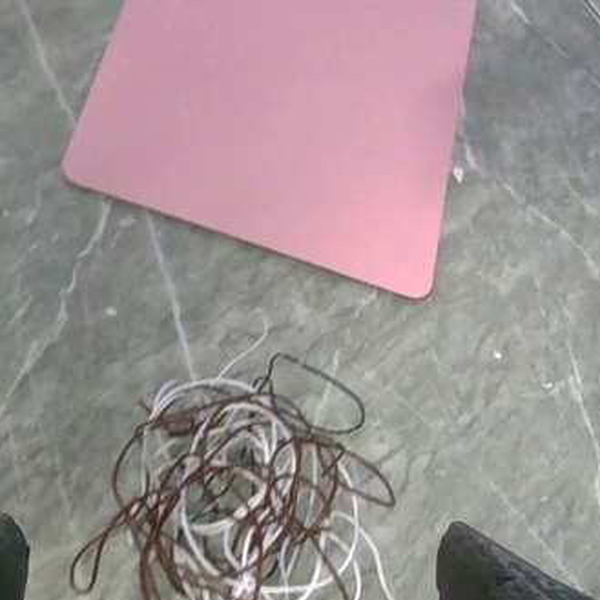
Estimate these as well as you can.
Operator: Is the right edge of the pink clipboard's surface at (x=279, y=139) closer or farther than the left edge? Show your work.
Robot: Normal (right, down, forward): x=0.29, y=-0.45, z=-0.84
Result: farther
